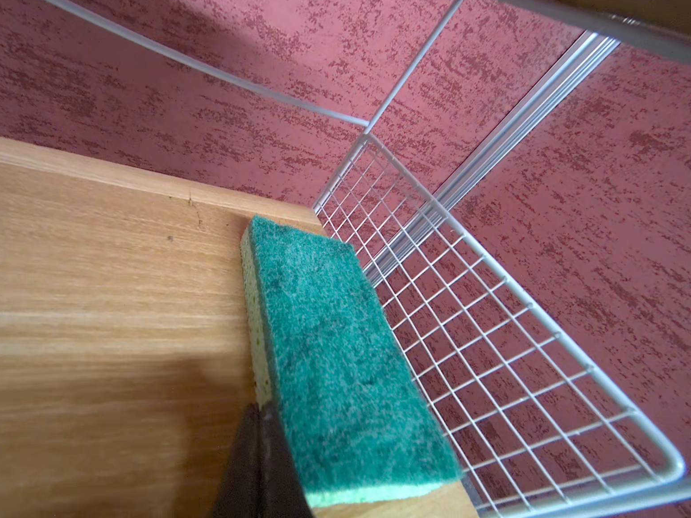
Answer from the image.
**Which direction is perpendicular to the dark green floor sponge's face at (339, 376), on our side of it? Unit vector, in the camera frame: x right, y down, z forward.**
(0.54, -0.67, -0.51)

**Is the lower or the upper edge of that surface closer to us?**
the lower edge

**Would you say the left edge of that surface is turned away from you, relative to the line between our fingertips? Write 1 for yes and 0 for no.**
0

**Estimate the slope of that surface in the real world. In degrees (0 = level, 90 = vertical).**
2°

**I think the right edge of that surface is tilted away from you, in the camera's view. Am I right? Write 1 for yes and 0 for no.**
1

